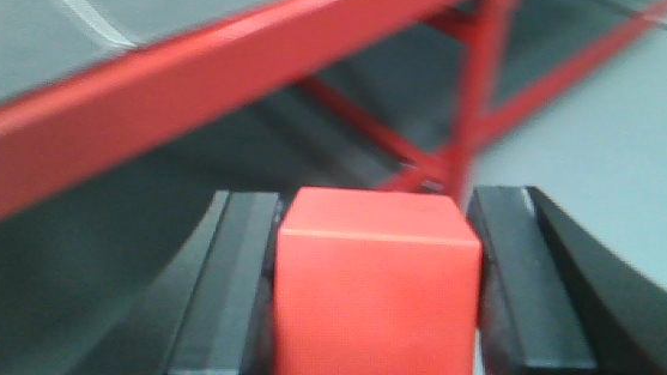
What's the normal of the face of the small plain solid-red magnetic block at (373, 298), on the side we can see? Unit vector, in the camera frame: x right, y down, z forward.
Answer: [-0.09, 0.27, -0.96]
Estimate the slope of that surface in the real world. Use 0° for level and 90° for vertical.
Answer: 59 degrees
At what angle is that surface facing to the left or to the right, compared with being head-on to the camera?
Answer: to the left by 2 degrees
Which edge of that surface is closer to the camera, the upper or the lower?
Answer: the upper edge
